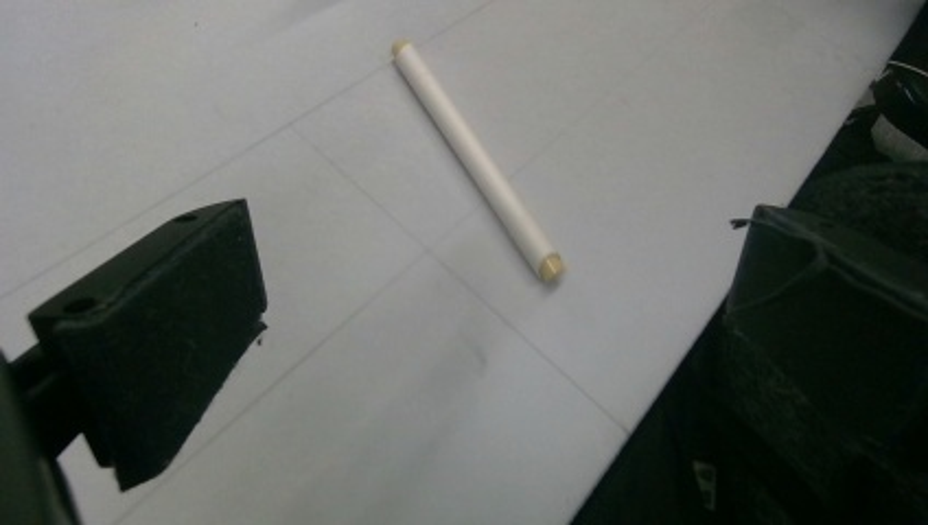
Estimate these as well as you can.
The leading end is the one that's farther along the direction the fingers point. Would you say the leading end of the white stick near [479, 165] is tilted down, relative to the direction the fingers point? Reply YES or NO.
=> NO
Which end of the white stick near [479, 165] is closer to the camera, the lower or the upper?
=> the lower end
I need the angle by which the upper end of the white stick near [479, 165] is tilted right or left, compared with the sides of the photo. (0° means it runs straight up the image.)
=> 34 degrees left
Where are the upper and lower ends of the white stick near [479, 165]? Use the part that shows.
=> [395, 43] and [556, 277]
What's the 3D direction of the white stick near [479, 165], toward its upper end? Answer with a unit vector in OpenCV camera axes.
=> (-0.48, -0.80, 0.36)
